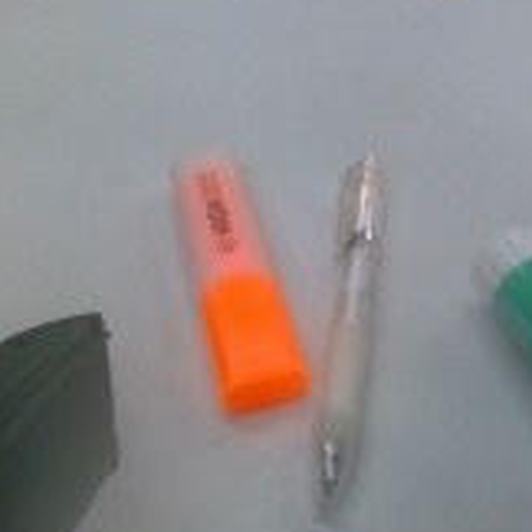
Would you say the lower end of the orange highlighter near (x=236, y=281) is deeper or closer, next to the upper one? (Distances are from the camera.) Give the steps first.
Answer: Ends: lower (x=271, y=405); upper (x=201, y=155)
Axis, upper to lower (right, down, forward): (0.20, 0.61, -0.77)
Result: closer
